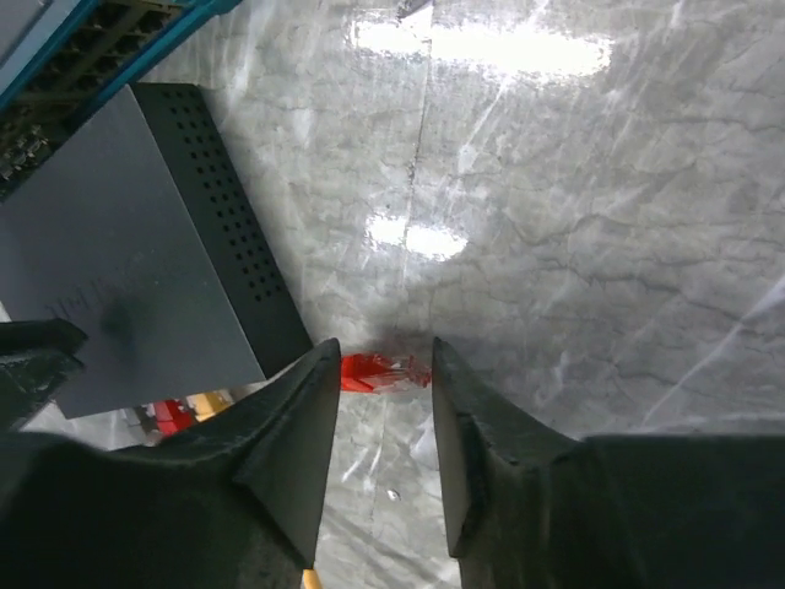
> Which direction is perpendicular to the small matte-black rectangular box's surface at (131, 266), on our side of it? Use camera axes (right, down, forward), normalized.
x=-0.48, y=0.34, z=-0.81
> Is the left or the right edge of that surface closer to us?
The right edge.
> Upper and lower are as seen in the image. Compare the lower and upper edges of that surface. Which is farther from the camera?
The lower edge.
